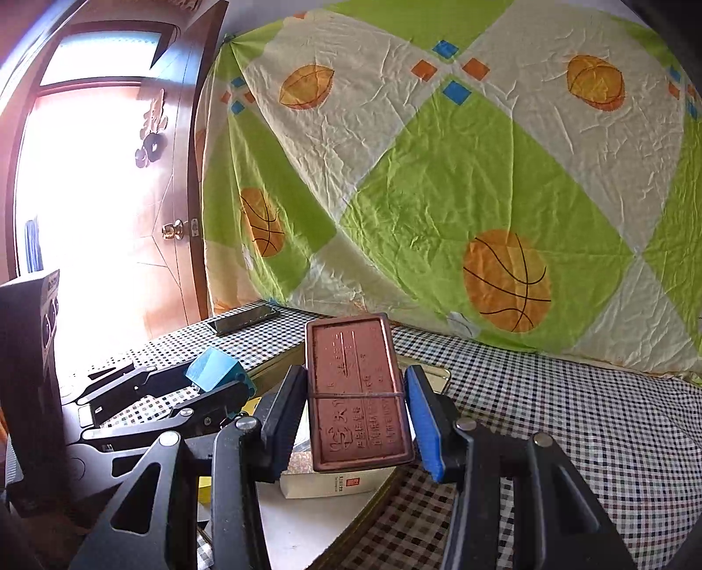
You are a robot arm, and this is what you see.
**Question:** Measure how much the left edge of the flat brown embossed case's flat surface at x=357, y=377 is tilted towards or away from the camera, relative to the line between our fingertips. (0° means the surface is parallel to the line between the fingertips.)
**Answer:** 4 degrees away from the camera

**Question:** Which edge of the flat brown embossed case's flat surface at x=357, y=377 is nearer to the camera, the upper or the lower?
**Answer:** the lower edge

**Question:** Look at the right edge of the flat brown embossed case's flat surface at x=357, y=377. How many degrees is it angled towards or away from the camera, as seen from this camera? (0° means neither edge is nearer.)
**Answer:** 3 degrees towards the camera

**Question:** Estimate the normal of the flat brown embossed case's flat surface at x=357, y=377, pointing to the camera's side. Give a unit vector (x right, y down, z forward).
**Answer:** x=-0.07, y=-0.61, z=-0.79

